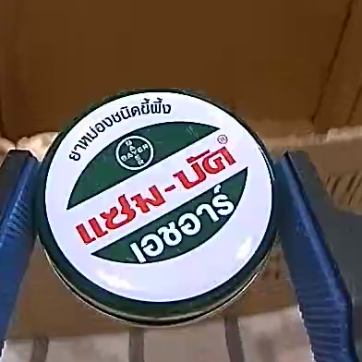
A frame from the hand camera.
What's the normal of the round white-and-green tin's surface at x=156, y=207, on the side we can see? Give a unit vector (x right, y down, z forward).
(0.03, -0.37, -0.93)

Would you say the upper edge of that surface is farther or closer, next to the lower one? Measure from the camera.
farther

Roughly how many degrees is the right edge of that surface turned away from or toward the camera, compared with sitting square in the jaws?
toward by 1 degree

